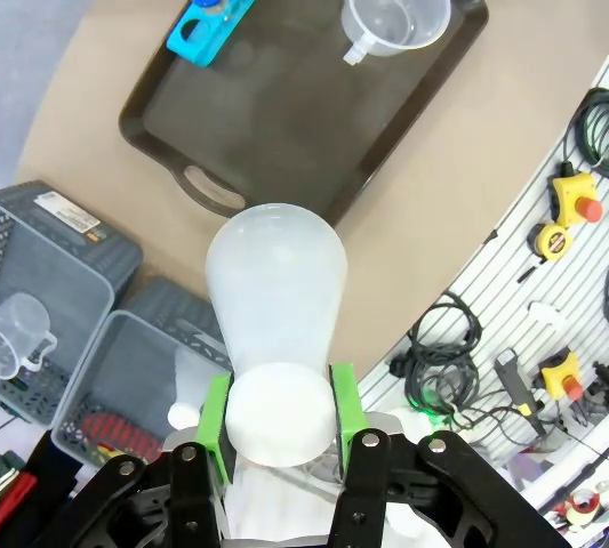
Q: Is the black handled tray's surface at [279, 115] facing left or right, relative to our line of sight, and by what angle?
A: left by 3 degrees
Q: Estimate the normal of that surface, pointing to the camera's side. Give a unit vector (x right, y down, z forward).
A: [0.00, 0.41, -0.91]
